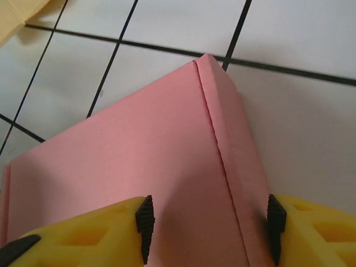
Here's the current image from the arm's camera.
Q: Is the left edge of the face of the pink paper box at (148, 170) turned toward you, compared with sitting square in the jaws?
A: nope
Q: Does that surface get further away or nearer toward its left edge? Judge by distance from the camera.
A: further away
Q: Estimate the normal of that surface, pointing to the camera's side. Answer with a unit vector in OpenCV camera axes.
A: (-0.56, -0.17, -0.81)
